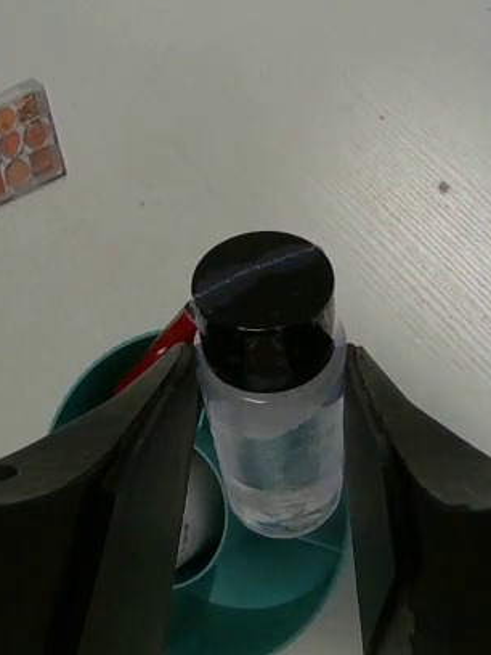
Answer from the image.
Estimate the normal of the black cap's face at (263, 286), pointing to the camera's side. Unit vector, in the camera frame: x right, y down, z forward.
(-0.04, -0.62, -0.78)
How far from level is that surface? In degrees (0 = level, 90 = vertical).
39°
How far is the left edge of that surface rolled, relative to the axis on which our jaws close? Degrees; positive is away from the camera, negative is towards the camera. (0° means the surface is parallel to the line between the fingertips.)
-1
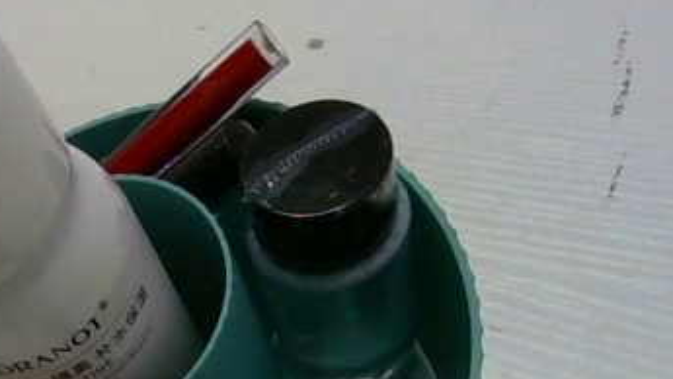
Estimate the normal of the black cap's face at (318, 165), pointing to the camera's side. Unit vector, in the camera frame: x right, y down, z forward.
(-0.14, -0.60, -0.79)
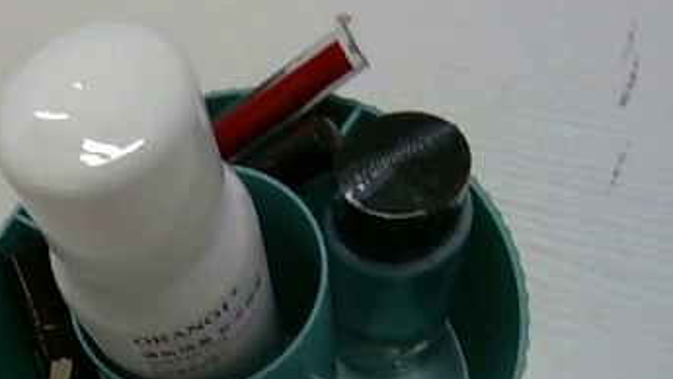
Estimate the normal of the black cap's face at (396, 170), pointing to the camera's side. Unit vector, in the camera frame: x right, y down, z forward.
(-0.04, -0.53, -0.85)
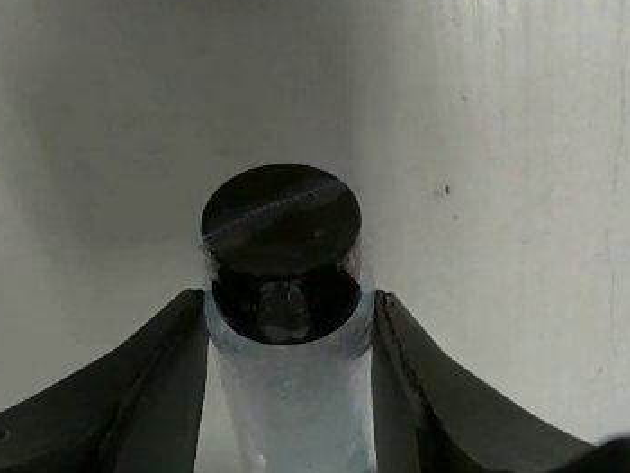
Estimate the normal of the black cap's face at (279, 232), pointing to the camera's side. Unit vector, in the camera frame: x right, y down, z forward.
(-0.04, -0.57, -0.82)
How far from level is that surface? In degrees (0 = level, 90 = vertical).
71°
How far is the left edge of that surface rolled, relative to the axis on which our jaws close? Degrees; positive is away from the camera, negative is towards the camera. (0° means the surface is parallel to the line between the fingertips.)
2
